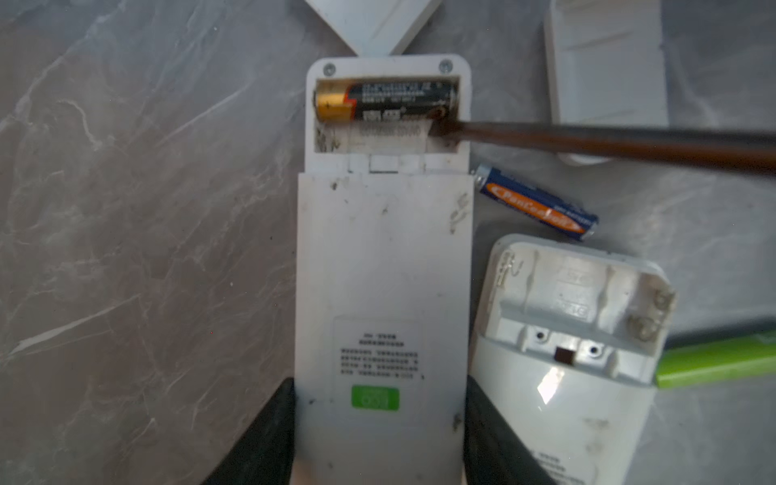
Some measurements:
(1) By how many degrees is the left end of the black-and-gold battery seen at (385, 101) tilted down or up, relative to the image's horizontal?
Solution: Down by 1°
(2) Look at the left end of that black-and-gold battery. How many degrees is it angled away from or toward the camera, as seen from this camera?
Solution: Away from the camera by 6°
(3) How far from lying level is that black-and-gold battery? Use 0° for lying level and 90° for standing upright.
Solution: 8°
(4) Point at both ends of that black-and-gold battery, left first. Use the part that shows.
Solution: (315, 102) and (457, 100)
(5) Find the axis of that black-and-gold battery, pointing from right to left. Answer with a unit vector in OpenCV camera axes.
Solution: (-1.00, -0.04, 0.08)
